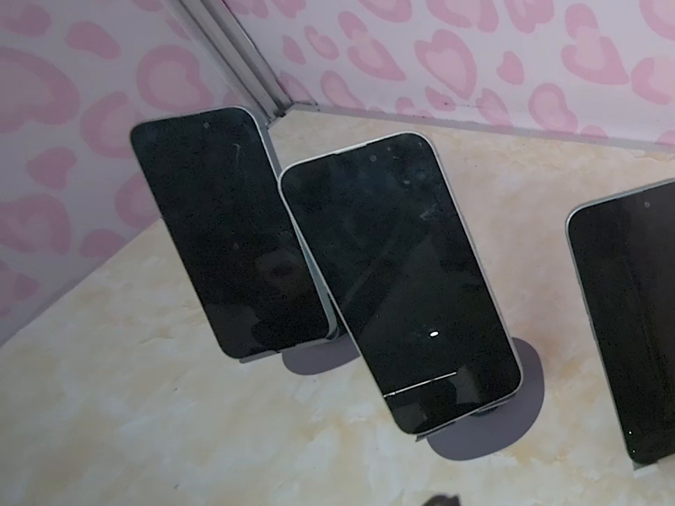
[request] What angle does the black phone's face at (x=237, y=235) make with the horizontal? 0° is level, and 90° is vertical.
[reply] 56 degrees
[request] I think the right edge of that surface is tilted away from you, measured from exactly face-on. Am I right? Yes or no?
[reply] no
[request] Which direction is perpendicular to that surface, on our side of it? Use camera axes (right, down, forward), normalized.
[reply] (-0.43, 0.23, -0.88)
